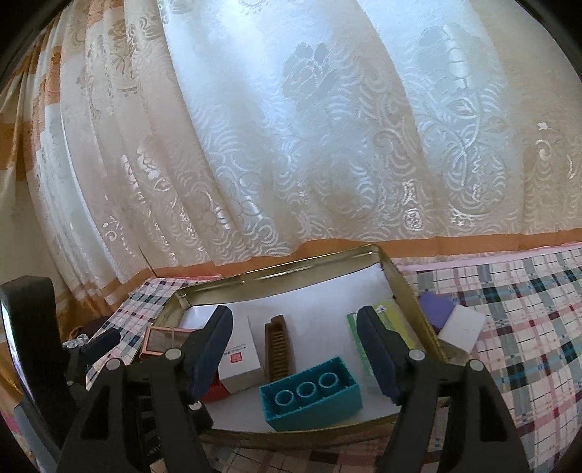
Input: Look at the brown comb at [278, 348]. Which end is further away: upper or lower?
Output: upper
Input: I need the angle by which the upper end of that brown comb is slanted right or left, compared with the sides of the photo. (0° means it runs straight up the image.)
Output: left by 4°
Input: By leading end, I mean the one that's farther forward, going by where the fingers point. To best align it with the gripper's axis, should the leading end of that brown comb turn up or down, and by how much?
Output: turn it down by 12°
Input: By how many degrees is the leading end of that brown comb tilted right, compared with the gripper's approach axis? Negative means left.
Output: -6
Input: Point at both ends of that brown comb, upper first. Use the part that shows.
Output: [275, 315] and [281, 382]
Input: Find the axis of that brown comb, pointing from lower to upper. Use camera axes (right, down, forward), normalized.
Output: x=-0.09, y=-0.39, z=0.91
